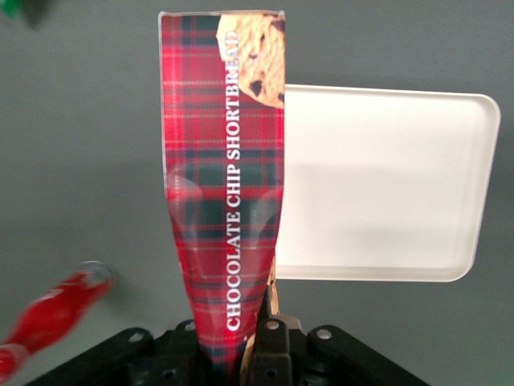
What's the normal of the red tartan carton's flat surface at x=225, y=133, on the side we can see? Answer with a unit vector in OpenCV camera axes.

x=0.01, y=0.02, z=-1.00

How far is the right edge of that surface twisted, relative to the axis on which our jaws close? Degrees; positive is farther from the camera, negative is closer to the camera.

1

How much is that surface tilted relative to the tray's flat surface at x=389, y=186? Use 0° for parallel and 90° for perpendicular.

10 degrees

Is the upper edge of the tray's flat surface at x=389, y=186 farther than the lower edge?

No

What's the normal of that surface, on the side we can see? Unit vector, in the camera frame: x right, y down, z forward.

x=0.01, y=0.18, z=-0.98

